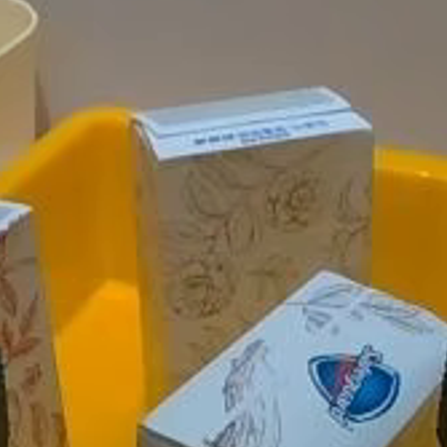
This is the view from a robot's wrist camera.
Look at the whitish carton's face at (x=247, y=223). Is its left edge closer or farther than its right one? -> Closer
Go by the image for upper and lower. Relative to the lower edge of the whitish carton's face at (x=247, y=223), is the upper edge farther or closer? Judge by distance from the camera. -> Closer
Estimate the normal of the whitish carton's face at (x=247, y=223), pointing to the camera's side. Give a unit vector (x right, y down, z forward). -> (0.30, 0.45, -0.84)
